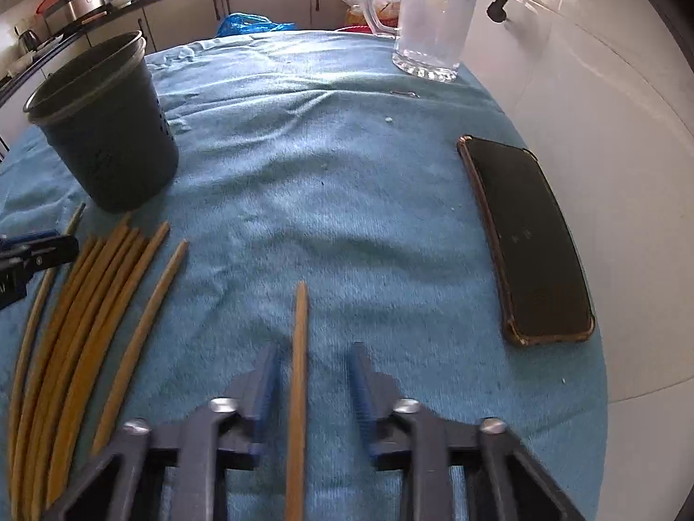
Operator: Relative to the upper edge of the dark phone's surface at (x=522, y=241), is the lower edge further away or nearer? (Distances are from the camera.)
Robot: Nearer.
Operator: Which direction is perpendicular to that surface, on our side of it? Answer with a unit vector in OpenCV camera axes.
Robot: x=0.05, y=-0.46, z=-0.89
